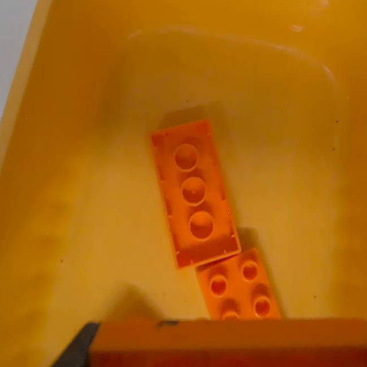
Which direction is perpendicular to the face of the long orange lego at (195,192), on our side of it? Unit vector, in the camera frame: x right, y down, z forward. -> (-0.13, -0.04, -0.99)
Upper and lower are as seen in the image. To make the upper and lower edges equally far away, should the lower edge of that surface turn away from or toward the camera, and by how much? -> turn it away from the camera by 1 degree
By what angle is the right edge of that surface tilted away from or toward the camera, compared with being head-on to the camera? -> toward the camera by 6 degrees
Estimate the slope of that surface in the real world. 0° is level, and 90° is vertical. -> 6 degrees
